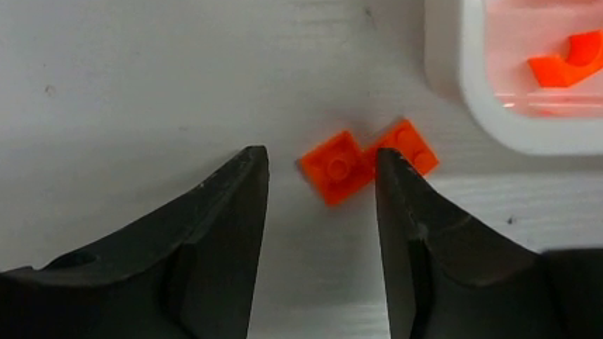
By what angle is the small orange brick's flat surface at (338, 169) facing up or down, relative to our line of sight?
down by 8 degrees

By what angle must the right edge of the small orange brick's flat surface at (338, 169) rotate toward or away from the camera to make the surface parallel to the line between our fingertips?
turn it toward the camera by 9 degrees

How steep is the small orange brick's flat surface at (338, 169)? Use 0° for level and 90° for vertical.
1 degree

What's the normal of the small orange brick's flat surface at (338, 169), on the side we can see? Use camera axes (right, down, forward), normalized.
(0.06, 0.14, -0.99)

